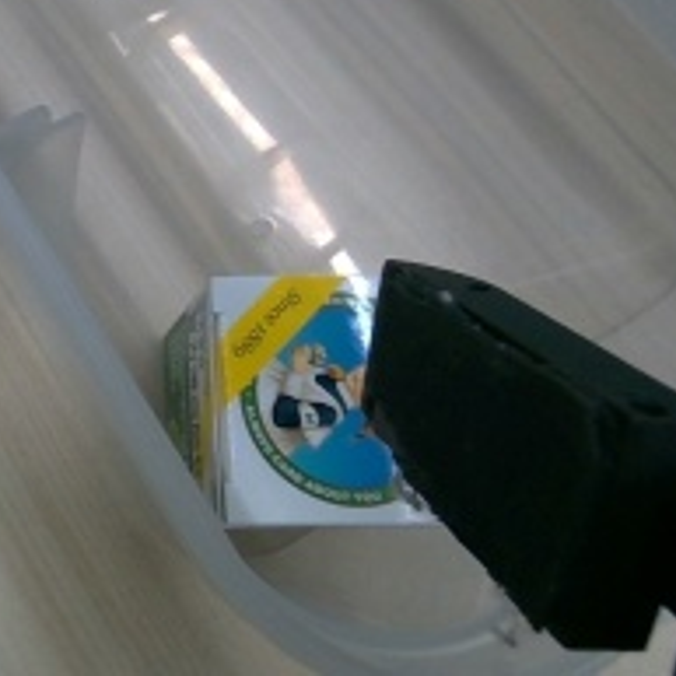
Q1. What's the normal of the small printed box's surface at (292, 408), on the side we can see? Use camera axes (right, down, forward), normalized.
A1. (0.29, -0.20, -0.94)

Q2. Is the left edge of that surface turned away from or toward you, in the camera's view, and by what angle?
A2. 14 deg toward.

